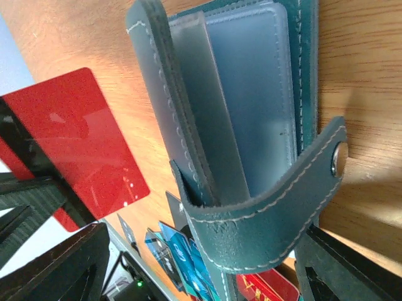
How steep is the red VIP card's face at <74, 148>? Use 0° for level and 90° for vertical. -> 71°
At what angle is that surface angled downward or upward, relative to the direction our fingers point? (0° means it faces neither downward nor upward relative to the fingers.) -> 4° downward
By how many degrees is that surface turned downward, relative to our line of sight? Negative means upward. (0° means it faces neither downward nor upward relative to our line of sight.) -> 27
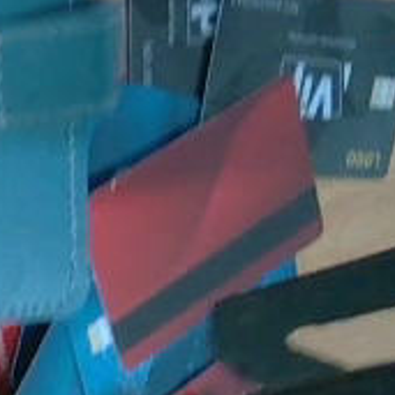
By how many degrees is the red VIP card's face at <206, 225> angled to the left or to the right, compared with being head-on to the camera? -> 51° to the right
